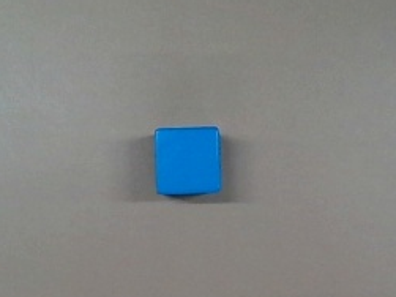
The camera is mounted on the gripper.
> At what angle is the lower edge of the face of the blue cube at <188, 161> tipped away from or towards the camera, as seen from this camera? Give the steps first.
Normal (right, down, forward): [-0.01, -0.09, -1.00]
Result: 4° towards the camera
